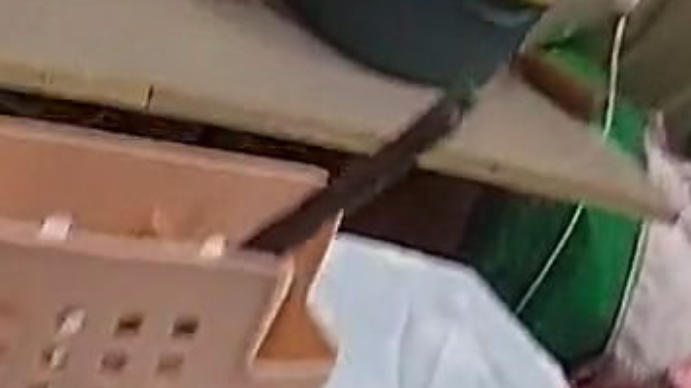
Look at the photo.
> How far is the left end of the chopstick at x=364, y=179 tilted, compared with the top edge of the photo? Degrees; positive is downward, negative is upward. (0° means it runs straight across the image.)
36
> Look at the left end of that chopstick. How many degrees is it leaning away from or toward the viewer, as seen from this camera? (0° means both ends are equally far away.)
13 deg away from the viewer.
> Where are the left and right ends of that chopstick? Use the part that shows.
x=248, y=261 and x=478, y=96
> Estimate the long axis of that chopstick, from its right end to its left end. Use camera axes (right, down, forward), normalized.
x=-0.79, y=0.56, z=0.23
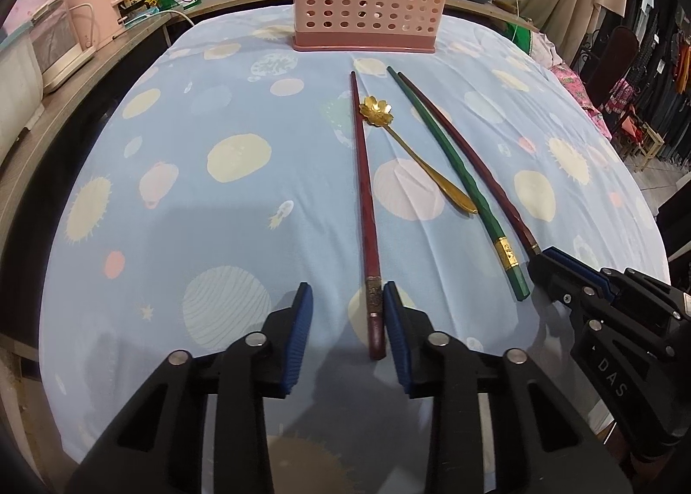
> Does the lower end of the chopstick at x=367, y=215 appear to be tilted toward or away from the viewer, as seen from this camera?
Toward the viewer.
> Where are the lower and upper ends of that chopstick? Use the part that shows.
x=378, y=359 and x=351, y=71
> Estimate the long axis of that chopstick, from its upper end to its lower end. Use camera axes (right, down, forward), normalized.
x=0.04, y=0.91, z=-0.42
